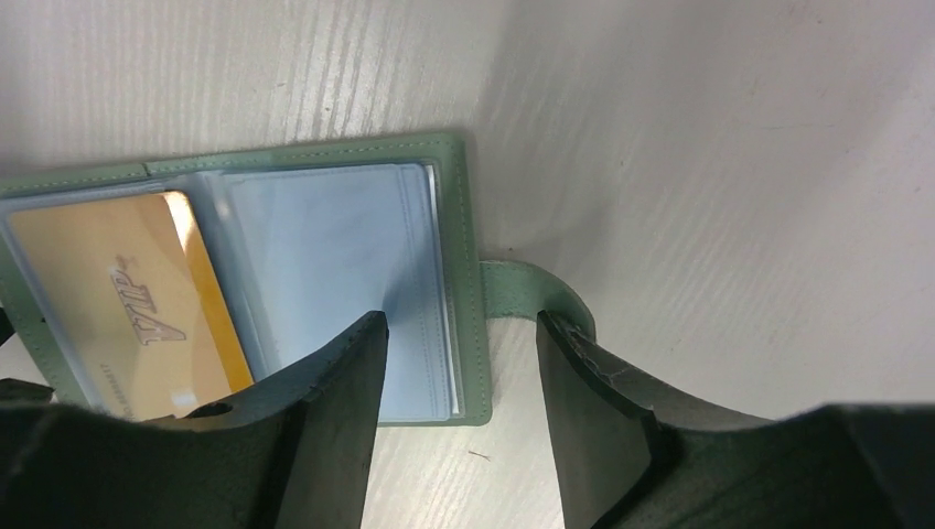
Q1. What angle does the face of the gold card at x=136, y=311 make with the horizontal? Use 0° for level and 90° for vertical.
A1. 1°

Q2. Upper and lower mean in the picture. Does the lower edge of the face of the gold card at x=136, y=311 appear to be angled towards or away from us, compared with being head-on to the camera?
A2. away from us

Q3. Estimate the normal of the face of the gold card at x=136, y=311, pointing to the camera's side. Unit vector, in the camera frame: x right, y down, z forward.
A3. (-0.06, 0.36, -0.93)

